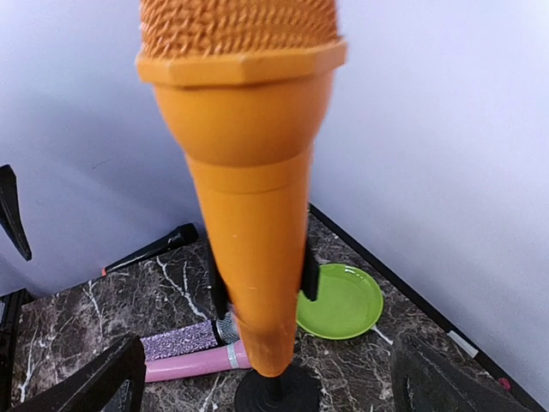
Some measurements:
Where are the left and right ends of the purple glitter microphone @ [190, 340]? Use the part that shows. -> [143, 350] and [236, 328]
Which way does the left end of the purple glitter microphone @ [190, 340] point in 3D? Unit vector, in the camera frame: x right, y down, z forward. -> x=-0.95, y=0.26, z=-0.18
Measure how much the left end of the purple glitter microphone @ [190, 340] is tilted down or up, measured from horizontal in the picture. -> 13 degrees down
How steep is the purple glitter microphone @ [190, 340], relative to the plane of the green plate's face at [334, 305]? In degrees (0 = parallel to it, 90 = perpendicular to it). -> 1 degree
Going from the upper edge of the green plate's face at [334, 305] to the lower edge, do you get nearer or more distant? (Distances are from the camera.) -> Nearer
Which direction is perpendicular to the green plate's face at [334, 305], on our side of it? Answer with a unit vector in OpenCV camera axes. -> x=-0.09, y=-0.81, z=-0.58
